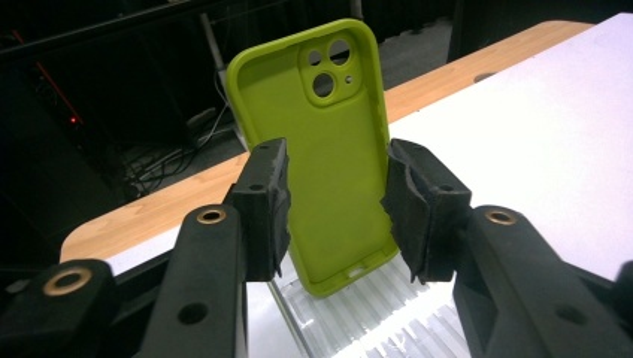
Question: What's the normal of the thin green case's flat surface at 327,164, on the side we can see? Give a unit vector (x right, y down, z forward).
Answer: [0.42, 0.36, -0.83]

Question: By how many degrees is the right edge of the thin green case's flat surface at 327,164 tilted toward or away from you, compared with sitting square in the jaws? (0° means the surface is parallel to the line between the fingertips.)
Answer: Away from me by 25°.

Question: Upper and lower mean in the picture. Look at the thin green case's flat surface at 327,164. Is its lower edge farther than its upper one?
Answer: Yes.

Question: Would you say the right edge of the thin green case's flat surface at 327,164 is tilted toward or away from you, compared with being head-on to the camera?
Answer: Away from me.

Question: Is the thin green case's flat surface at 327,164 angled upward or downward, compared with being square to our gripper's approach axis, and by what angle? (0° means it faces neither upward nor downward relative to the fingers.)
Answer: Downward by 6°.

